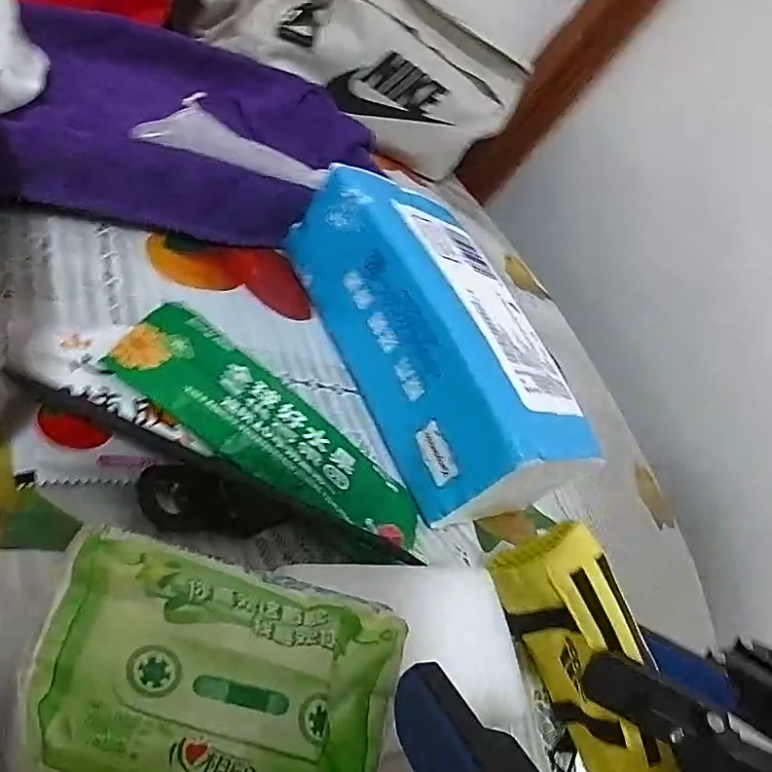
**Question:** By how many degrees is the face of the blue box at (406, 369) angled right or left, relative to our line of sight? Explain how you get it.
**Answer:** Normal (right, down, forward): (-0.69, 0.02, -0.72)
Result: left by 42°

